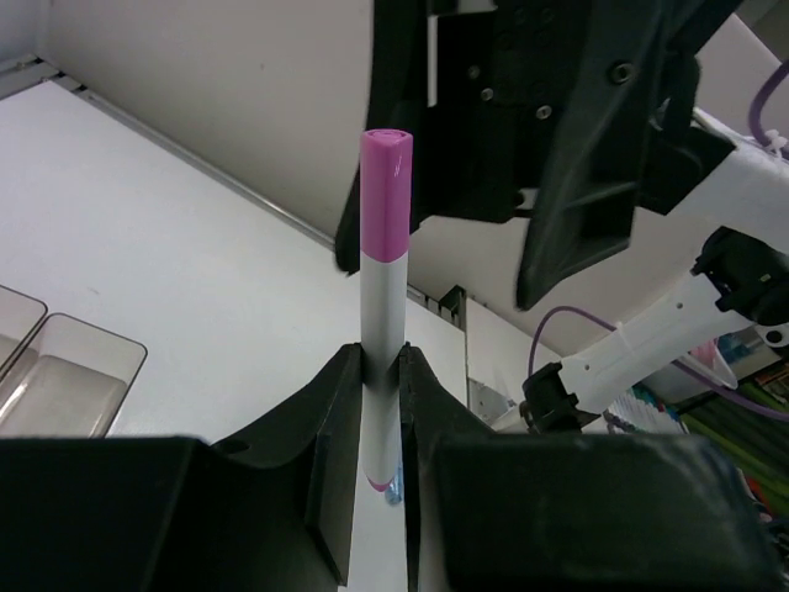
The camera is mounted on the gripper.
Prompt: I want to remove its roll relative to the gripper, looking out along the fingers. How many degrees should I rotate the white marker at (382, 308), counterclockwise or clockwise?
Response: Turn it CCW by 2°

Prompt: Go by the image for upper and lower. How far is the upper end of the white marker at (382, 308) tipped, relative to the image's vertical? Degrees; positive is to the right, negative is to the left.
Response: 1

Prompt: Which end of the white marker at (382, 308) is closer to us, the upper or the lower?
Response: Upper

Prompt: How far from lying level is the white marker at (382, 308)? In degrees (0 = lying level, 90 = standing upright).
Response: 56°

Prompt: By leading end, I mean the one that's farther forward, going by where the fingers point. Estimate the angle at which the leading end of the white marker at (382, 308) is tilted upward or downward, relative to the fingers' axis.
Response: Up by 71°

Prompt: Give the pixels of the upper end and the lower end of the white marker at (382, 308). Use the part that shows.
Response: (384, 129) and (379, 490)

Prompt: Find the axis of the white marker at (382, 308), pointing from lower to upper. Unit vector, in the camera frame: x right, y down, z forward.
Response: x=0.02, y=-0.86, z=-0.52

